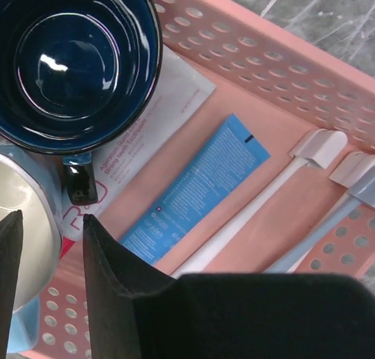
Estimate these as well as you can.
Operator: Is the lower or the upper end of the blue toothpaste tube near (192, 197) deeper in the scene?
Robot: upper
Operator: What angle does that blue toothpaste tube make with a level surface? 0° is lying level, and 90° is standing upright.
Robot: 8°
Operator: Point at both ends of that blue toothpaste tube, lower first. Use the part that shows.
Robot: (134, 256) and (256, 131)
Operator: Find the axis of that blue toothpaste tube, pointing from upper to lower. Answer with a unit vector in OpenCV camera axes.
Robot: x=-0.66, y=0.73, z=-0.19
